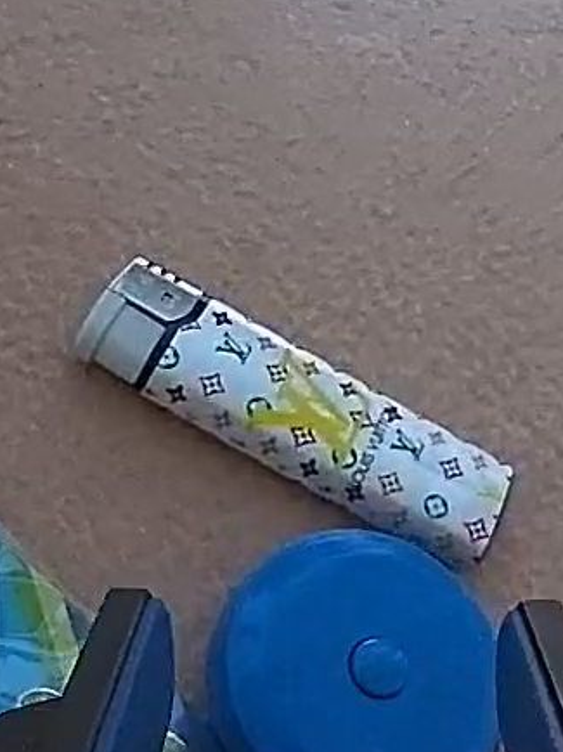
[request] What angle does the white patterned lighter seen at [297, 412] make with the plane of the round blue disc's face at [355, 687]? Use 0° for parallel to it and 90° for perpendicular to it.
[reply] 3°
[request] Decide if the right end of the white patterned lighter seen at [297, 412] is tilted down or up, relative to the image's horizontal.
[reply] down
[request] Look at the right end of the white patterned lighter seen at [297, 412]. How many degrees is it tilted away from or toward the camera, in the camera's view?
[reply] 2° away
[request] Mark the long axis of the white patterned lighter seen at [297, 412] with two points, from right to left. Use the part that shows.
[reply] [496, 531] and [100, 291]
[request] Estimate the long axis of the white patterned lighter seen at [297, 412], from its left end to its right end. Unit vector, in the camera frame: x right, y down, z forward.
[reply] (0.86, 0.52, 0.00)
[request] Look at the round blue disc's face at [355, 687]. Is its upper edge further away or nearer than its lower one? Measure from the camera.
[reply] further away
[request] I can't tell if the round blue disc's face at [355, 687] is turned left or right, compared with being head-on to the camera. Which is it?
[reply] right
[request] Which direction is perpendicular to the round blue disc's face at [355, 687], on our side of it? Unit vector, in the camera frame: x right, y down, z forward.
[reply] (0.33, -0.44, -0.84)
